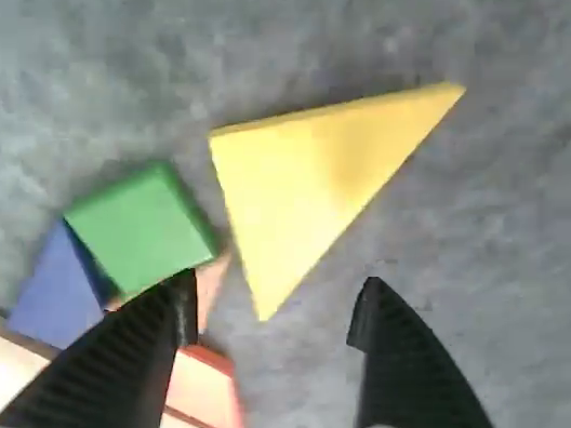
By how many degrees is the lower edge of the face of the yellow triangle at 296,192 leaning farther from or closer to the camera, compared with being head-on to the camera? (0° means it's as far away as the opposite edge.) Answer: 22° farther
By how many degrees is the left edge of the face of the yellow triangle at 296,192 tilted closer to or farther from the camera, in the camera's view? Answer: 9° farther
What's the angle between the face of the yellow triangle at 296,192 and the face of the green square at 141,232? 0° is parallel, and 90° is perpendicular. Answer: 17°
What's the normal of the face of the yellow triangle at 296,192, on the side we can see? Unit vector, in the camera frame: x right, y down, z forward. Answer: [-0.16, 0.40, -0.90]
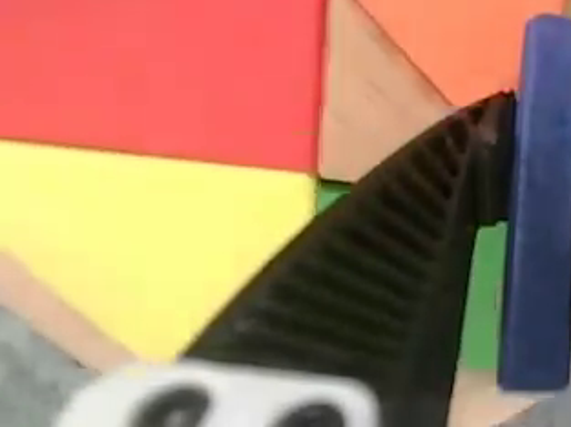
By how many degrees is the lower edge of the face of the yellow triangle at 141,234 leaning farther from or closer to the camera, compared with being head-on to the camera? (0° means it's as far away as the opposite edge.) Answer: 35° farther
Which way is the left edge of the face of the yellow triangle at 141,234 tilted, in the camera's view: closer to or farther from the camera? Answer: Farther
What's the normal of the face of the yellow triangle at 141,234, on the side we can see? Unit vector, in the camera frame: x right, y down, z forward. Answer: [-0.26, 0.53, -0.81]
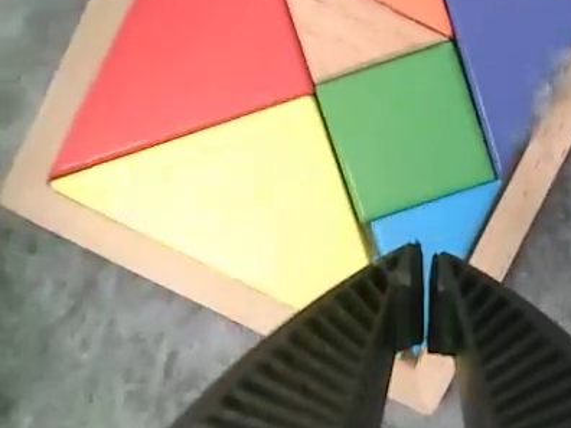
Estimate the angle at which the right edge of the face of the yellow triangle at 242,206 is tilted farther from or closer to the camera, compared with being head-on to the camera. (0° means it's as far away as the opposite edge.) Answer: 23° closer
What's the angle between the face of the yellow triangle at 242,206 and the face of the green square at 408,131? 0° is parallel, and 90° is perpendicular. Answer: 2°
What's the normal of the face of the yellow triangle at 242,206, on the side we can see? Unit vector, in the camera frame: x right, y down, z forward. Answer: [-0.33, 0.05, -0.94]
